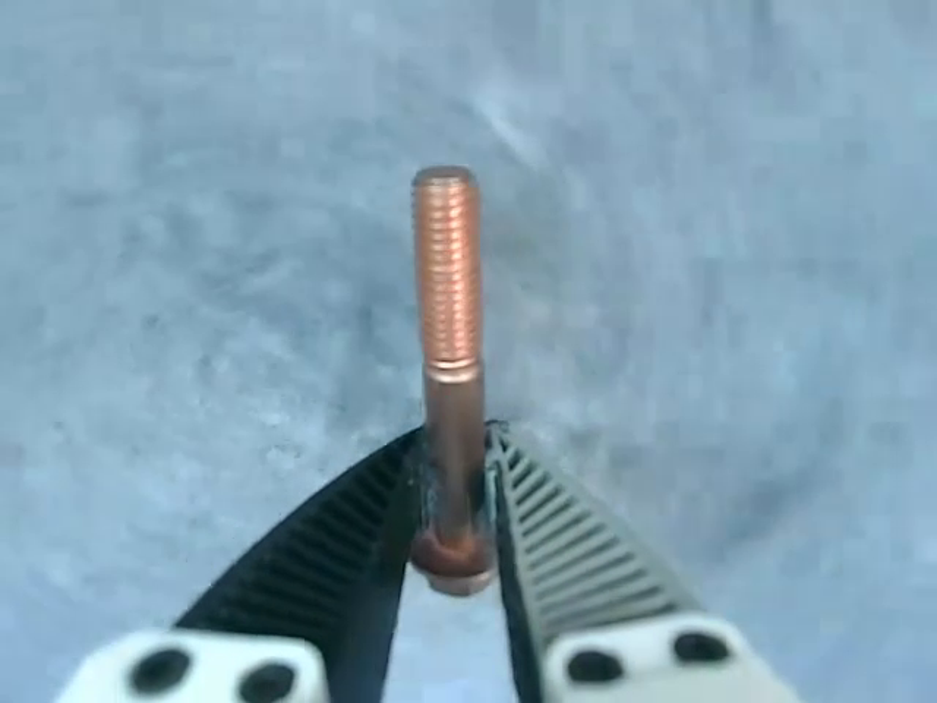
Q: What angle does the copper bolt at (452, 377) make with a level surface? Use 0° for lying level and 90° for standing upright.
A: 11 degrees
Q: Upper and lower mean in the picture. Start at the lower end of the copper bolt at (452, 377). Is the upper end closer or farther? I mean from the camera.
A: closer
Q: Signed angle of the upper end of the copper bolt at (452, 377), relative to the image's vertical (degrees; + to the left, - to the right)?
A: 1
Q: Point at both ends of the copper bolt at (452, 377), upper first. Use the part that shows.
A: (449, 167) and (456, 594)
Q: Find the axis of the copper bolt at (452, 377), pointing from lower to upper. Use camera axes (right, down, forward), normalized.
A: [0.00, -0.90, -0.44]
